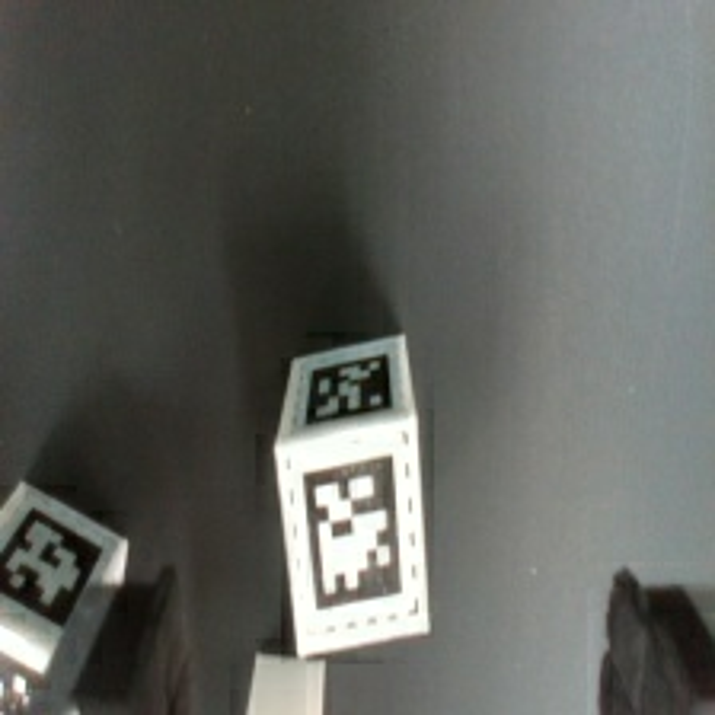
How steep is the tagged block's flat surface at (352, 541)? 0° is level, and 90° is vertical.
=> 1°.
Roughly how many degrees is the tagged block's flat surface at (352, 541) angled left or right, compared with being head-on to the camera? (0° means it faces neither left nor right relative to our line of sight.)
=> 1° left.
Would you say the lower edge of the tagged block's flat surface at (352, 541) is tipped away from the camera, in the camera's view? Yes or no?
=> Yes.
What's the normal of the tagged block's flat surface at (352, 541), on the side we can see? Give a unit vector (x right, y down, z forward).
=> [0.00, 0.32, -0.95]
